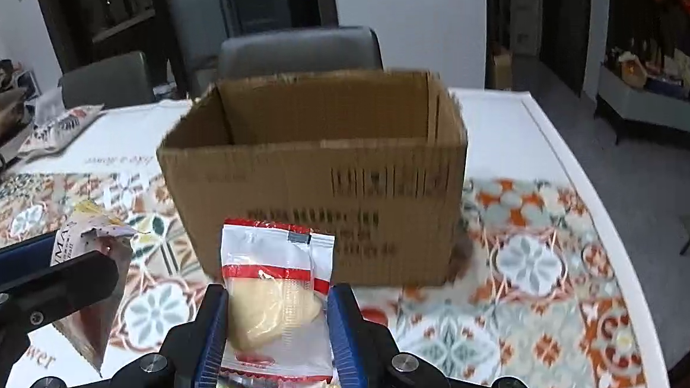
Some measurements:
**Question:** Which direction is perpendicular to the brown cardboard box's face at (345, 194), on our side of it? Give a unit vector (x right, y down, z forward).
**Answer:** [-0.07, 0.63, -0.77]

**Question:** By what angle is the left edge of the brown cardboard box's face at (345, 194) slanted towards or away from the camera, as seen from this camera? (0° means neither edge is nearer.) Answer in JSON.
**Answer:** {"direction": "away", "degrees": 5}

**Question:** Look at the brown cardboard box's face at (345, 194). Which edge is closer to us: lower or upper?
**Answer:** upper

